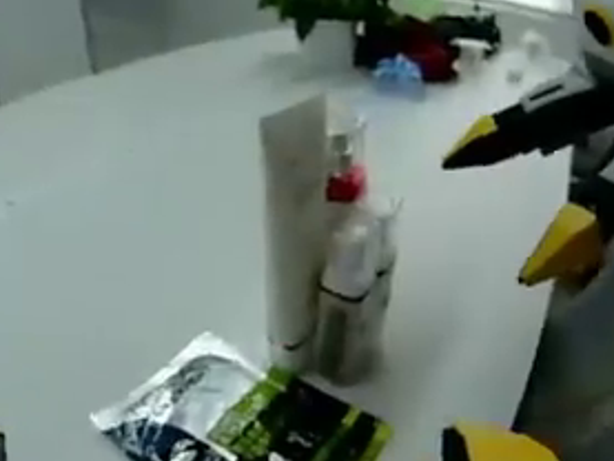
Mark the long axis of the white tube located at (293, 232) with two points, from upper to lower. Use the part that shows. (292, 95) and (290, 368)
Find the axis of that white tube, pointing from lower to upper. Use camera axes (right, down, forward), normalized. (0.02, -0.86, -0.50)
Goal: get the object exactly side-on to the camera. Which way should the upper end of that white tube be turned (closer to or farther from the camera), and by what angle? Turn it farther from the camera by 33°
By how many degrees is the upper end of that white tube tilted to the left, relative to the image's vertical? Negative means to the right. -1
